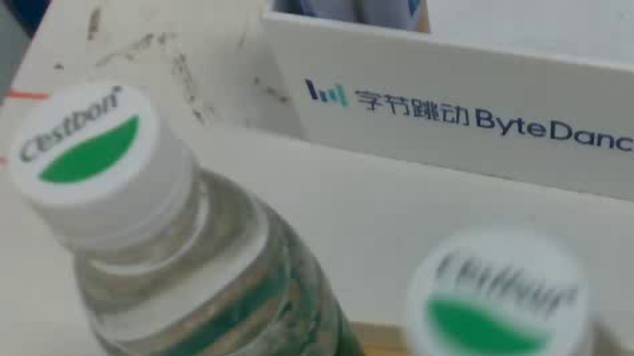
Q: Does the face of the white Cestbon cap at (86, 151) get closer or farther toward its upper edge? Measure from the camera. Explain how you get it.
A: Normal (right, down, forward): (-0.18, -0.59, -0.79)
Result: farther
